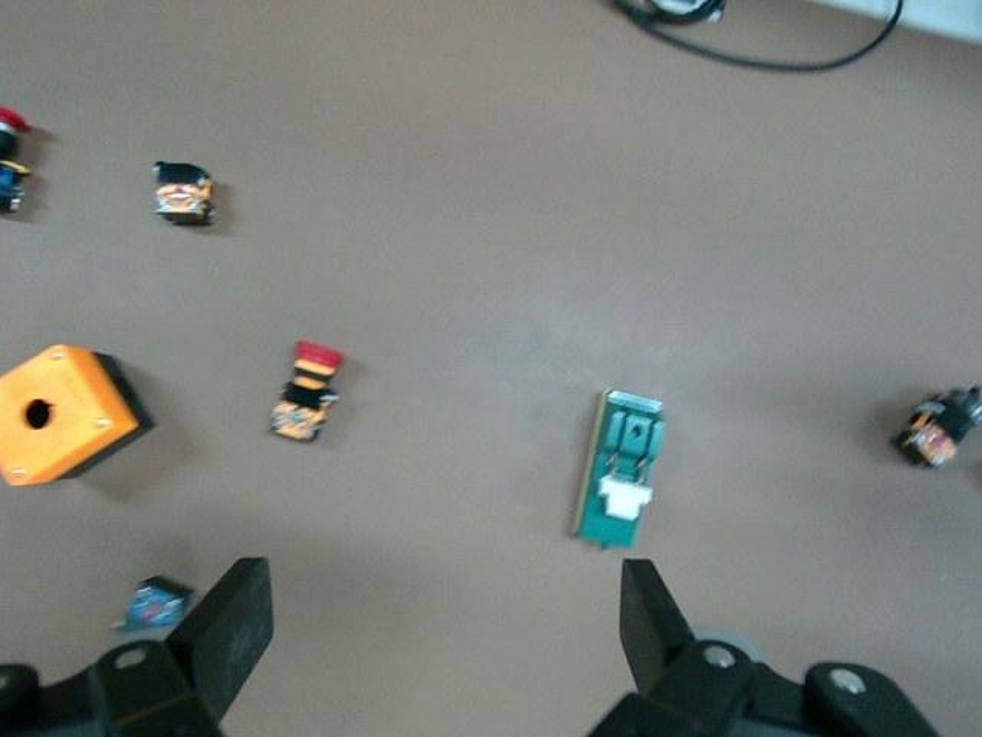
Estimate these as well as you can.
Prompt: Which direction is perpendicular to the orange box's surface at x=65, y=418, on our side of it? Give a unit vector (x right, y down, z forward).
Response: x=0.05, y=-0.09, z=-1.00

